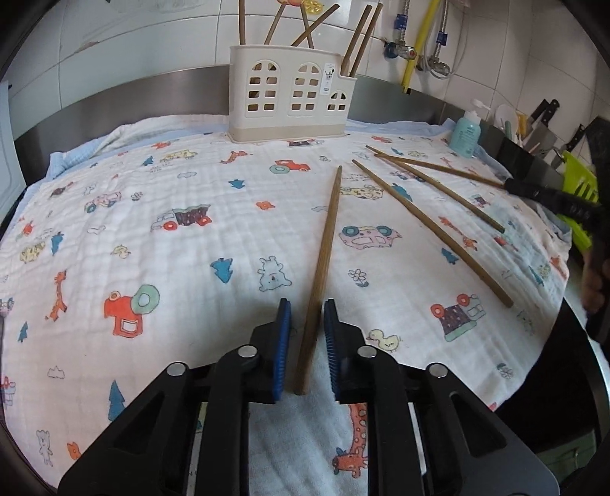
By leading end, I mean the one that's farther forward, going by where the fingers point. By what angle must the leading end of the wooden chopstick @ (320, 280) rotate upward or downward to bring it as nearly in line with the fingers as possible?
turn it 29° down

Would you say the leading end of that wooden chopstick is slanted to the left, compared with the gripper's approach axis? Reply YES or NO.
NO

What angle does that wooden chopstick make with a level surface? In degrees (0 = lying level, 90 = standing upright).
0°

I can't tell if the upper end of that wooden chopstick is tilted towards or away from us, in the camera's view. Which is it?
away

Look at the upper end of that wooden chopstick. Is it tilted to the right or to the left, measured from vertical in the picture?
right

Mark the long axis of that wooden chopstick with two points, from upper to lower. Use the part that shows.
(339, 165) and (297, 394)

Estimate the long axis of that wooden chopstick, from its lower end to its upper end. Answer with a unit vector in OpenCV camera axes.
(0.19, -0.69, 0.70)

